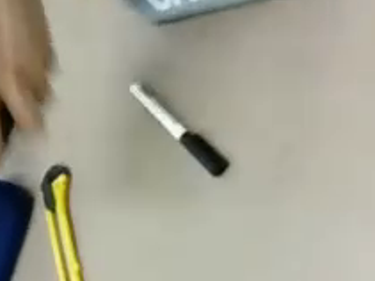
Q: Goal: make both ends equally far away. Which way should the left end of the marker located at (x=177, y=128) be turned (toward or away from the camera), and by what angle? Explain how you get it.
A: Ends: left (x=130, y=85); right (x=224, y=172)
Axis, right to left (right, down, forward): [-0.55, -0.51, 0.66]
Result: Turn it toward the camera by 43°.
